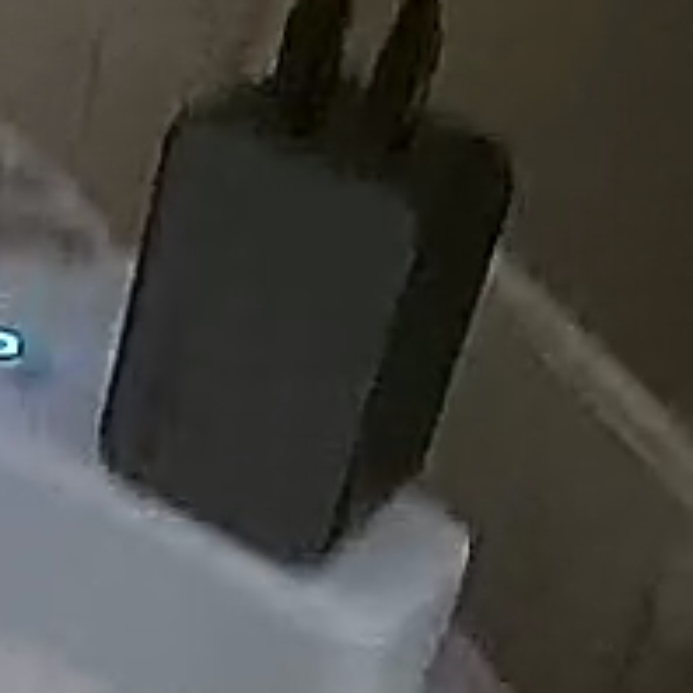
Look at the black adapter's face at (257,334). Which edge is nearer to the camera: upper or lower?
upper
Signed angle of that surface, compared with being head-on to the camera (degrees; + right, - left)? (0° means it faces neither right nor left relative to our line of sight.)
-25
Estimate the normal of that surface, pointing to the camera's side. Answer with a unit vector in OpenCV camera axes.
[-0.37, 0.34, -0.86]
